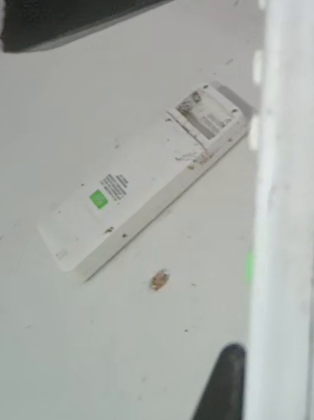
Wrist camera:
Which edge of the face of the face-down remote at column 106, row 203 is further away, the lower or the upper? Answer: upper
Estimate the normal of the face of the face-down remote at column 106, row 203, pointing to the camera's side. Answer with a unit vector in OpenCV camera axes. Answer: x=-0.39, y=-0.55, z=-0.74
